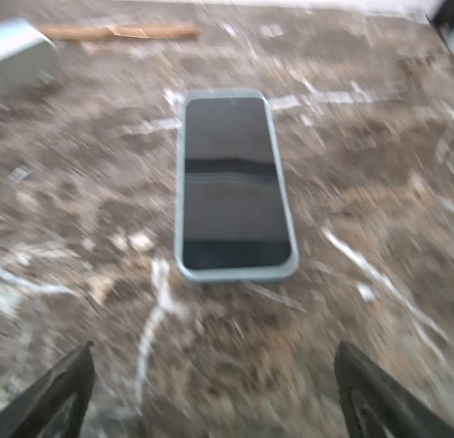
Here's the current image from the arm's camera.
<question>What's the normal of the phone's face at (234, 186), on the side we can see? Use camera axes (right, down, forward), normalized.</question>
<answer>x=0.07, y=-0.48, z=-0.87</answer>
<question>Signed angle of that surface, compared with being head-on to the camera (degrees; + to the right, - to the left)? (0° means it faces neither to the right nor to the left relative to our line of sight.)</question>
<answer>7</answer>
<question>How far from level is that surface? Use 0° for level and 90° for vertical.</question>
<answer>1°</answer>
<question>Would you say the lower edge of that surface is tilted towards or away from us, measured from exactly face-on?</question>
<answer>towards</answer>
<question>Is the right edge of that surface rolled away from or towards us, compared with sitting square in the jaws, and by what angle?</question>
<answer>1° away</answer>
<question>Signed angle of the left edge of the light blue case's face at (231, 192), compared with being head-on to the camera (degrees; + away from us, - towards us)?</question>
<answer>-6</answer>
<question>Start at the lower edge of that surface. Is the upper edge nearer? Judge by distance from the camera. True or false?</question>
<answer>false</answer>
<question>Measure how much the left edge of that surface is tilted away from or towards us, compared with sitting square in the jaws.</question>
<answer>1° towards</answer>
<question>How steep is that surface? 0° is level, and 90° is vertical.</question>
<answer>1°</answer>
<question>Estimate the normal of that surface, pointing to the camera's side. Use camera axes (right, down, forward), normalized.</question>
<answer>x=0.07, y=-0.48, z=-0.87</answer>
